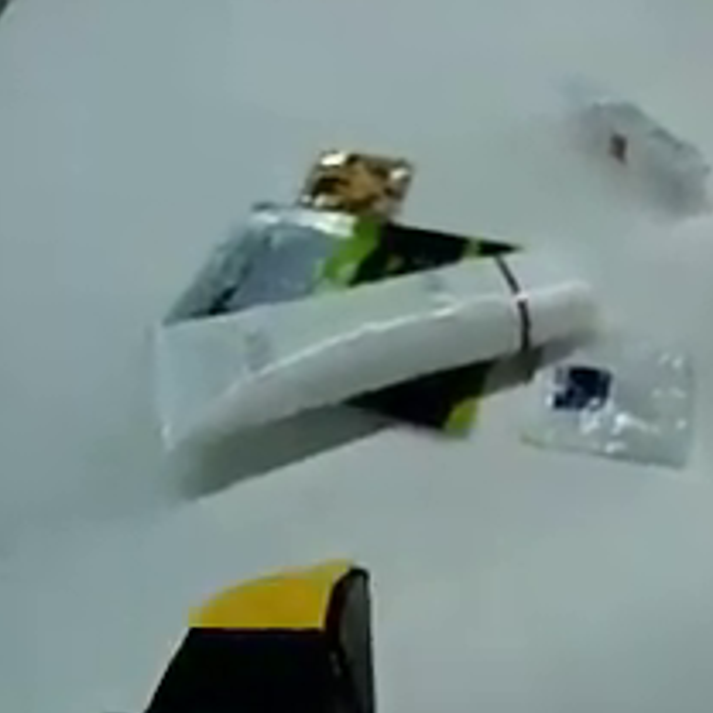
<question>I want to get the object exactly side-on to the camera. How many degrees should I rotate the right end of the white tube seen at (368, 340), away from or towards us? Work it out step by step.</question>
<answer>Ends: right (589, 285); left (152, 396)
Axis, left to right (right, down, forward): [0.97, -0.25, 0.04]
Result: Turn it 4 degrees towards us</answer>
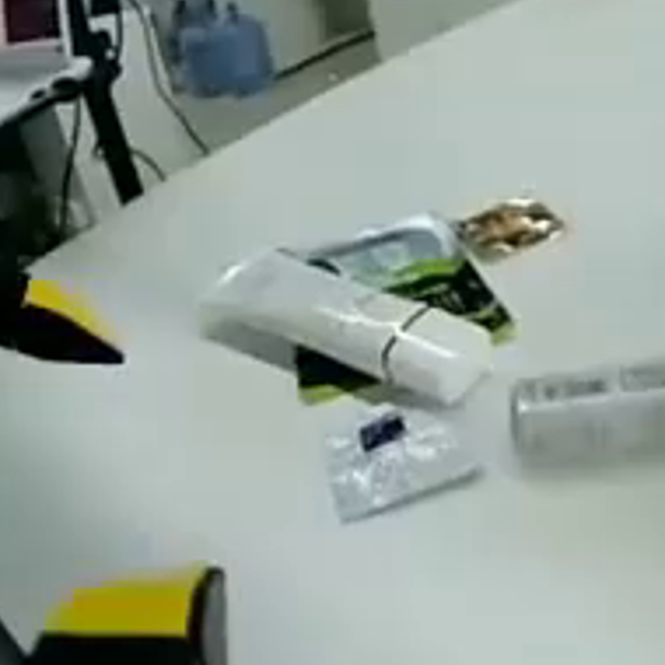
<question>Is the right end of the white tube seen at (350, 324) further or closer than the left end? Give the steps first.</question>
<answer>Ends: right (485, 377); left (217, 269)
Axis, left to right (right, down, forward): [0.67, 0.28, -0.68]
Result: Closer</answer>
